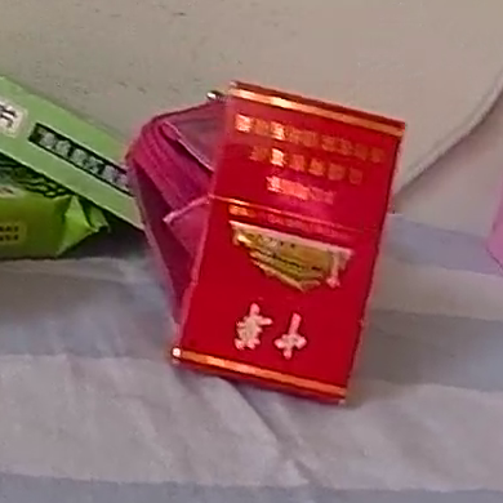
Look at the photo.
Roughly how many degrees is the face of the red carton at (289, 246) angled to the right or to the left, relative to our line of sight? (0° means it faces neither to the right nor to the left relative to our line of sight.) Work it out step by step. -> Normal (right, down, forward): x=0.08, y=0.11, z=-0.99
Result: right by 7 degrees
